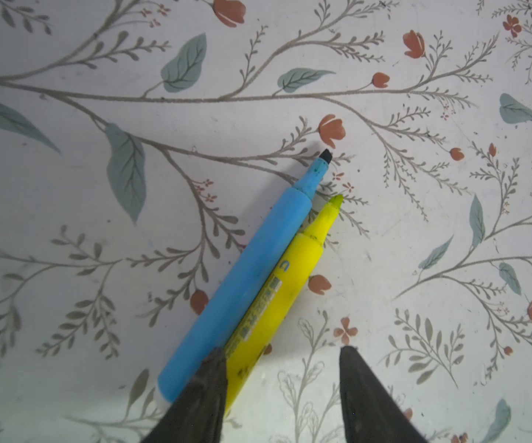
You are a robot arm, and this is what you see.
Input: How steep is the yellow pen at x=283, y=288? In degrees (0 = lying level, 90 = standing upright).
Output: 3°
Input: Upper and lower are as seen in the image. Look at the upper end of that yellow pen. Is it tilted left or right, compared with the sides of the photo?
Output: Right
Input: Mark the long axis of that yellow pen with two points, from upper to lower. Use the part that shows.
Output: x=340, y=194 and x=212, y=401
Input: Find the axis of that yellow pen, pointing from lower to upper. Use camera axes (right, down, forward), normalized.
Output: x=0.57, y=-0.80, z=0.17
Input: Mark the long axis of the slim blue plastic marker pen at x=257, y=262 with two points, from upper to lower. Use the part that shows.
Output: x=329, y=151 and x=165, y=400
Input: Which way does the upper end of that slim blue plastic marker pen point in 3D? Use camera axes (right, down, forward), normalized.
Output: x=0.58, y=-0.81, z=0.12
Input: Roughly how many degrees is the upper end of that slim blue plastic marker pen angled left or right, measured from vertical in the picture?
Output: 33° right
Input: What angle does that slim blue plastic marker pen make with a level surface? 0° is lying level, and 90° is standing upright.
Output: 0°
